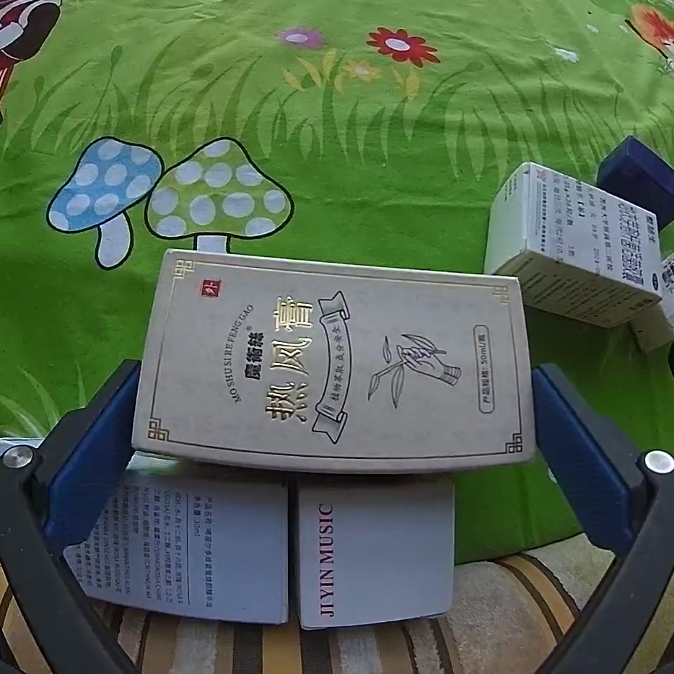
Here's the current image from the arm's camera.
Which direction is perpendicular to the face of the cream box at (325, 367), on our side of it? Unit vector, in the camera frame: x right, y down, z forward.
x=0.11, y=-0.29, z=-0.95
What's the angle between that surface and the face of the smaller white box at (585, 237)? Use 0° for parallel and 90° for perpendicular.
3°.
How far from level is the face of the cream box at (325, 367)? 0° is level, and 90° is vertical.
3°.
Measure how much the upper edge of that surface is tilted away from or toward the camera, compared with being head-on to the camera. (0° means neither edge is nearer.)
13° away from the camera.
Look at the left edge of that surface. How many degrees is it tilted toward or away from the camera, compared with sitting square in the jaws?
5° toward the camera.
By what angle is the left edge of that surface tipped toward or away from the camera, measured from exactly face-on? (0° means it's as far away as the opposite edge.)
5° toward the camera.
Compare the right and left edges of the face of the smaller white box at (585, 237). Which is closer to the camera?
The left edge.
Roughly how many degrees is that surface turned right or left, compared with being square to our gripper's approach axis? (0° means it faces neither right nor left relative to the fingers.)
7° right.
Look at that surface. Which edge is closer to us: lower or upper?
The lower edge.
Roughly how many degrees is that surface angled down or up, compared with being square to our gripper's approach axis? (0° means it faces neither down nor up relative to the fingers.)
42° up.
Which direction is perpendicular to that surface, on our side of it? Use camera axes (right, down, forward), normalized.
x=0.11, y=-0.24, z=-0.96
